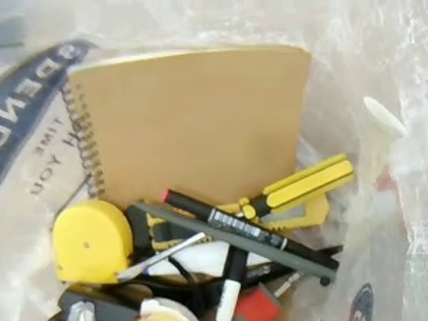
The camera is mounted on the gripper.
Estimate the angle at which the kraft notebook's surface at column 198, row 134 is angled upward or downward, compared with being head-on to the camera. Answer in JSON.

{"direction": "down", "degrees": 29}

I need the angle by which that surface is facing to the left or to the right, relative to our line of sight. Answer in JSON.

{"direction": "left", "degrees": 6}

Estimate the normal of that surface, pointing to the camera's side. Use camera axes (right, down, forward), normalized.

x=-0.07, y=0.53, z=-0.85

